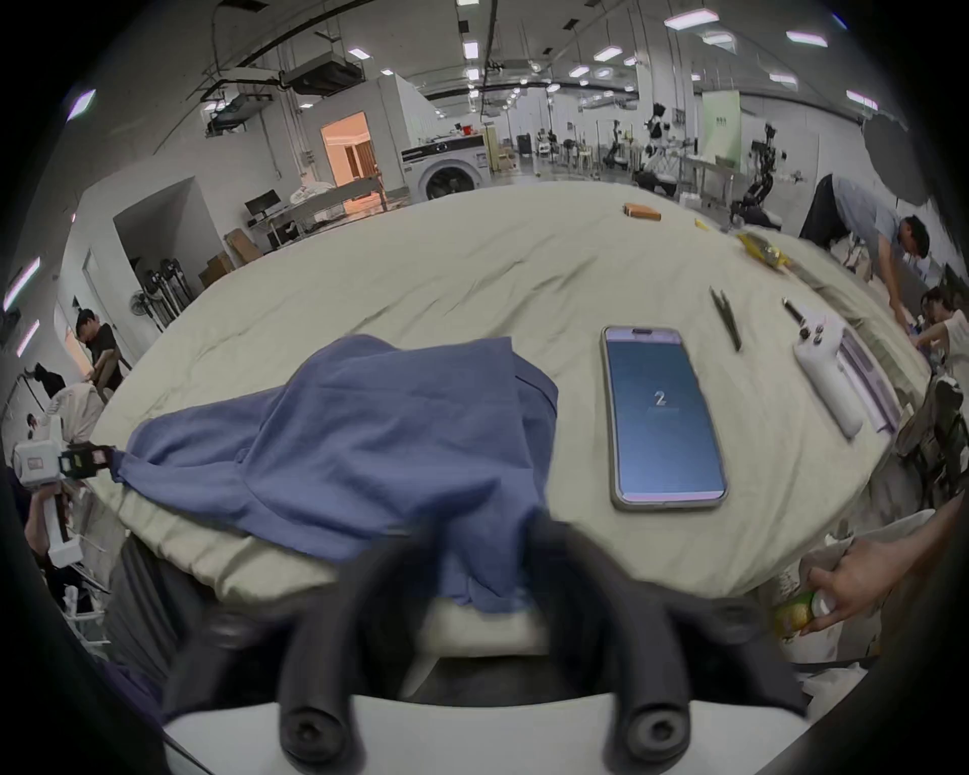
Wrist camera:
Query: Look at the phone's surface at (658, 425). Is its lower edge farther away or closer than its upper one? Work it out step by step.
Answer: Normal (right, down, forward): (-0.16, -0.67, -0.73)
Result: Closer
